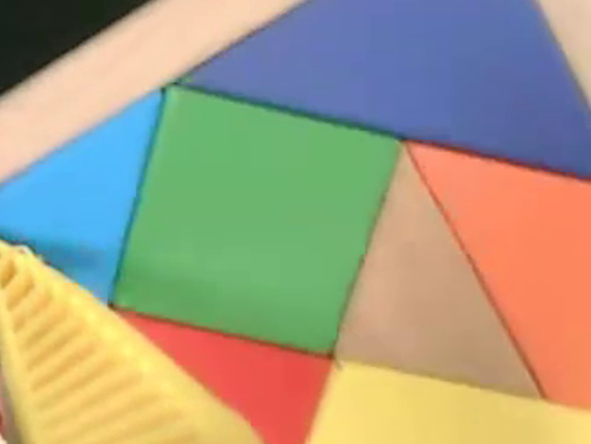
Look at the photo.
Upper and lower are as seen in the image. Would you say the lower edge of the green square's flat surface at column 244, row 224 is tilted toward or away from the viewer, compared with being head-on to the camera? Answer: Away from the viewer
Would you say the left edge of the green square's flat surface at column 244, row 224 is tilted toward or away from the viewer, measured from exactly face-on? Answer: Toward the viewer
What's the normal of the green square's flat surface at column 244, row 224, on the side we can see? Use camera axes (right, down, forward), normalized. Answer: [0.33, 0.31, -0.89]
